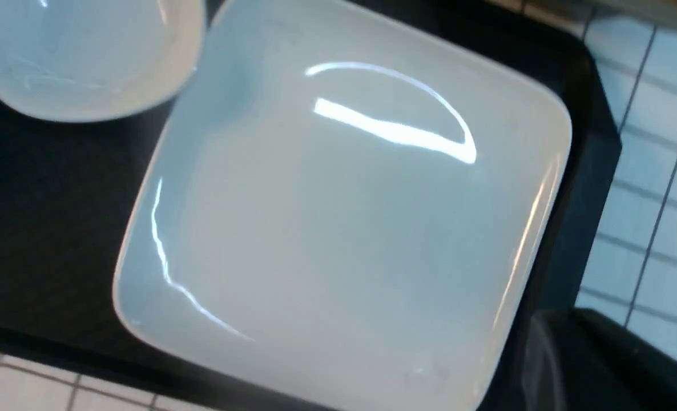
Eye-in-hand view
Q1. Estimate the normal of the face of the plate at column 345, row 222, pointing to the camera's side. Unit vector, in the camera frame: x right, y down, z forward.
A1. [0.02, -0.02, -1.00]

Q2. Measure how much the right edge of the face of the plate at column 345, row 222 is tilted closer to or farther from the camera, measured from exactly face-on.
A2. farther by 2 degrees

